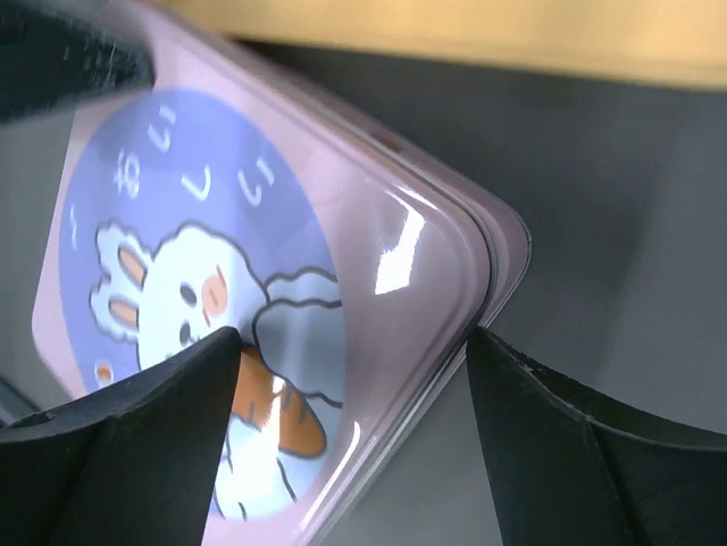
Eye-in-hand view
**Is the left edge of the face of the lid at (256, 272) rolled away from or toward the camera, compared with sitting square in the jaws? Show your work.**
Normal (right, down, forward): x=-0.52, y=0.14, z=-0.85
Line between the fingertips: x=1.00, y=0.01, z=0.01
Result: Away from the camera

